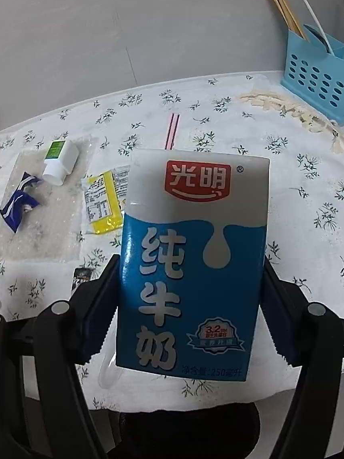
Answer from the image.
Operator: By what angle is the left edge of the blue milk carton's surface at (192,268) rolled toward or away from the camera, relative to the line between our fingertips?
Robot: Away by 4 degrees
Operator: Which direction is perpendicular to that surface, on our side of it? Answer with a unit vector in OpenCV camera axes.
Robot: x=-0.14, y=-0.04, z=-0.99
